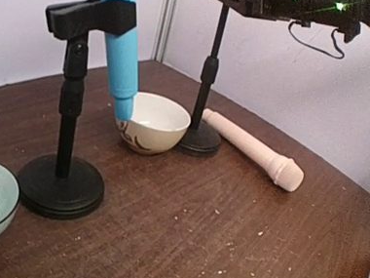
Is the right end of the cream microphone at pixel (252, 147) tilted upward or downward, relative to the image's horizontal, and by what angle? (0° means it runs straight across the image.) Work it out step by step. Ends: right (300, 185); left (203, 112)
Result: 37° down.
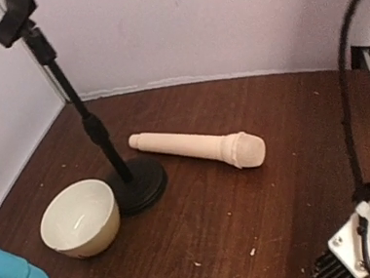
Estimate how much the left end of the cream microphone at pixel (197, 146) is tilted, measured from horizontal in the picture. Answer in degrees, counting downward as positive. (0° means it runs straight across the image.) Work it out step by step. Ends: left (128, 140); right (265, 153)
Result: -5
